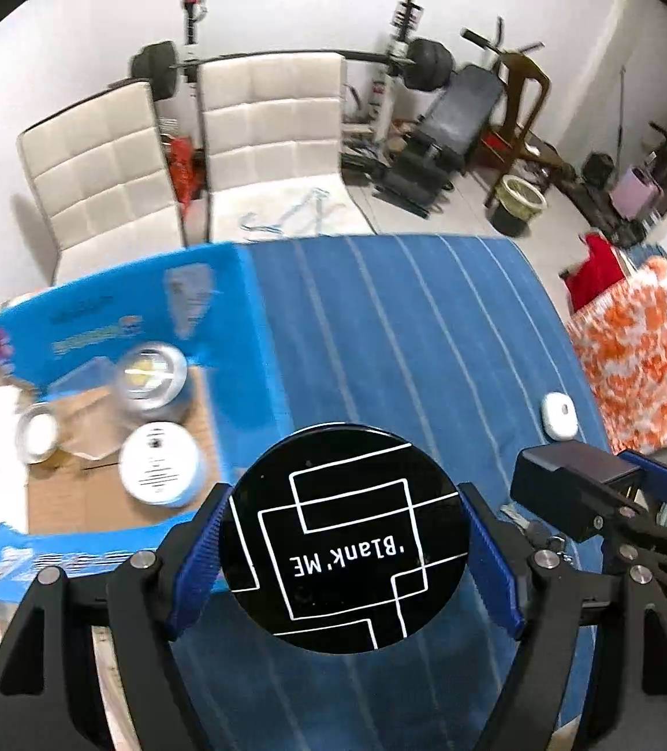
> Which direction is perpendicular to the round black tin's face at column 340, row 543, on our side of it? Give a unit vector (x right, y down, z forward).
x=0.06, y=-0.11, z=-0.99
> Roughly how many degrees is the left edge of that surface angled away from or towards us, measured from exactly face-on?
towards by 5°
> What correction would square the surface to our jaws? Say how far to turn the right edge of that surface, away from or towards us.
turn it towards us by 4°
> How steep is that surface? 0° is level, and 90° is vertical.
19°
